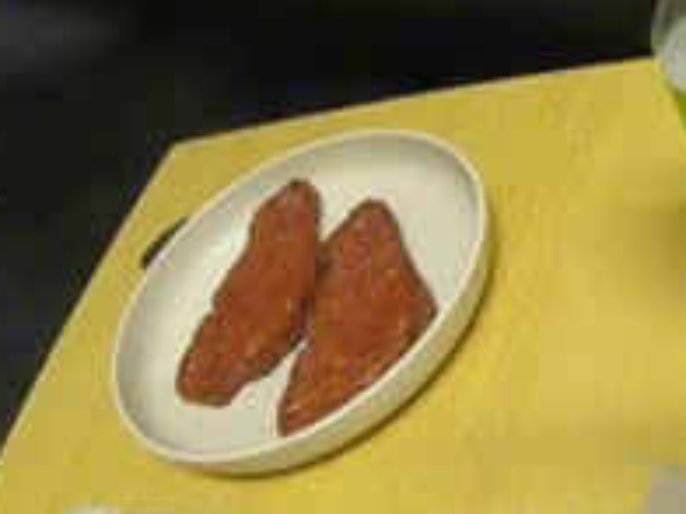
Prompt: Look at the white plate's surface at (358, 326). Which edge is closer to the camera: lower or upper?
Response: the lower edge

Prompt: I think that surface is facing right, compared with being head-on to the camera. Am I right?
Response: no

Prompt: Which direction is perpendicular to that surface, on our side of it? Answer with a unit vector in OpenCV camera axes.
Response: (-0.54, -0.57, -0.62)

